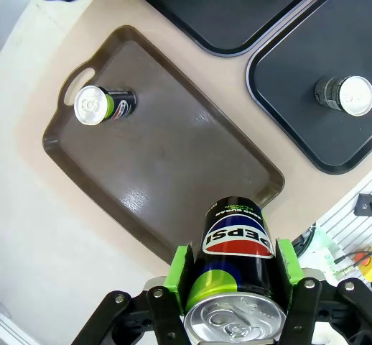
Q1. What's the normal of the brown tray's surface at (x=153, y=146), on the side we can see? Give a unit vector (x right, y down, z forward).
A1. x=-0.16, y=0.34, z=-0.93

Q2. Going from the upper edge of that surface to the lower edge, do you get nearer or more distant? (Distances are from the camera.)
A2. more distant

